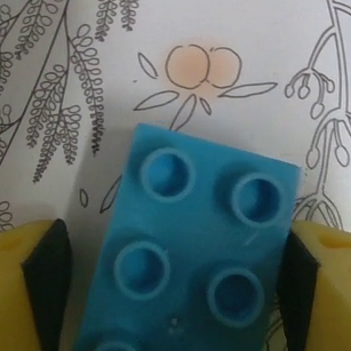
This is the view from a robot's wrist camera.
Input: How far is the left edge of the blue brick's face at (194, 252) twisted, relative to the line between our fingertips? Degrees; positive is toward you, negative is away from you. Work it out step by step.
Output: Normal (right, down, forward): [0.03, 0.06, -1.00]
Line between the fingertips: [1.00, -0.02, 0.01]
Result: 1
